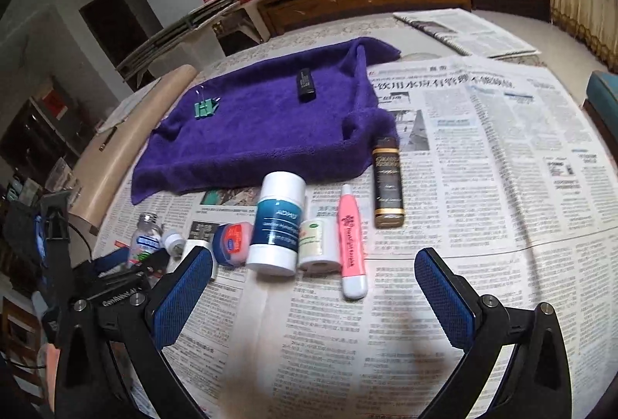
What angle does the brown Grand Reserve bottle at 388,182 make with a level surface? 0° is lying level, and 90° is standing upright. 4 degrees
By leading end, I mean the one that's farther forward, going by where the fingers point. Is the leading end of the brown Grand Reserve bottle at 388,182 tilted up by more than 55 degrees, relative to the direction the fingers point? No
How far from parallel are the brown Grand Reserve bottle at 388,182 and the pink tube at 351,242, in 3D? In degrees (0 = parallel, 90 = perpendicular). 10 degrees
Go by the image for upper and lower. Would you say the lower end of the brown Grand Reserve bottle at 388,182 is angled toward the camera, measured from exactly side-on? Yes
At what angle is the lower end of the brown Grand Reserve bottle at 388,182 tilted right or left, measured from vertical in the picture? 2 degrees right
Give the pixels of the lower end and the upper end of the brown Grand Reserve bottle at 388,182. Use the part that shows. 388,228 and 385,137
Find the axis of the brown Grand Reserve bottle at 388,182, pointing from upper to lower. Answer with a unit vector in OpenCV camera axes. [-0.14, 0.91, -0.39]
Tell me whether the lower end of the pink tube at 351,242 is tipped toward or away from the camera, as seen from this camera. Toward the camera
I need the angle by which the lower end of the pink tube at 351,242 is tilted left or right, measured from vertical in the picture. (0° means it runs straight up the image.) 5 degrees right
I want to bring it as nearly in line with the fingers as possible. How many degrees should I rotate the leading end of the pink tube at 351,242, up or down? Turn it 38 degrees down
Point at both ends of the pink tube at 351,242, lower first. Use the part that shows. 355,299 and 345,184
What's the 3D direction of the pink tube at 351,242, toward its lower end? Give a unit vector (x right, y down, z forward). [0.00, 0.87, -0.50]
